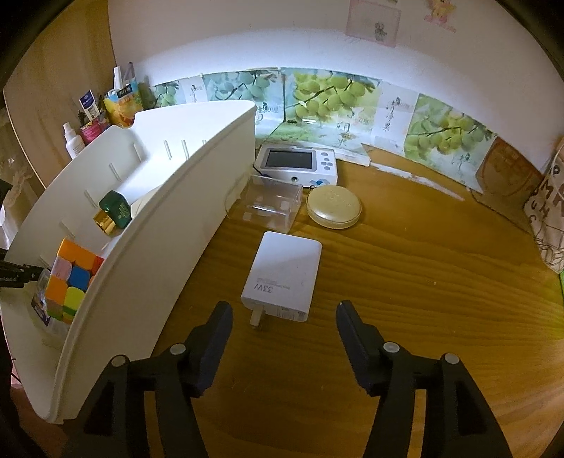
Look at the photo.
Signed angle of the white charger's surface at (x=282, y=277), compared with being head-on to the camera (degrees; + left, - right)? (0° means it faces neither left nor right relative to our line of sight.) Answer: 1
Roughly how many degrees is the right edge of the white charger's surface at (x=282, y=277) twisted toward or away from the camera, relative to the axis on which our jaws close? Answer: 0°
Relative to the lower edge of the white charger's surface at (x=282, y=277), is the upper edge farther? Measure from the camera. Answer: Yes
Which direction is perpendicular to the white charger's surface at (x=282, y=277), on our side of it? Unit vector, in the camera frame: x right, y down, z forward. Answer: x=-0.01, y=-0.60, z=-0.80
